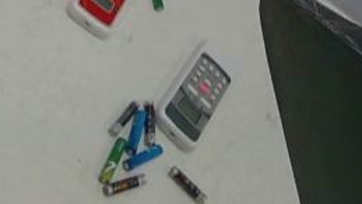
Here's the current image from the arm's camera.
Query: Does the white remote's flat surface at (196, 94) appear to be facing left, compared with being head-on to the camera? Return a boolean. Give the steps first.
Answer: Normal (right, down, forward): x=0.56, y=-0.34, z=-0.75
Result: false
